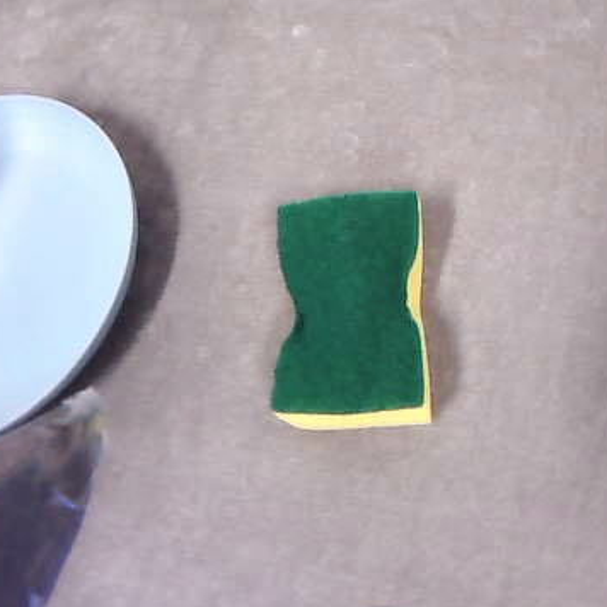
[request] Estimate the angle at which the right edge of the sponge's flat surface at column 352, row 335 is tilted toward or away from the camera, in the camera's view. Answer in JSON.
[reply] {"direction": "toward", "degrees": 13}
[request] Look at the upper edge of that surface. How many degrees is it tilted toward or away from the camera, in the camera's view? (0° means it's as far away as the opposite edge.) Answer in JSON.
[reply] {"direction": "away", "degrees": 16}
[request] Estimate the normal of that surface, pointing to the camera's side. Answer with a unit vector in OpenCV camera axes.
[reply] (-0.28, -0.30, -0.91)
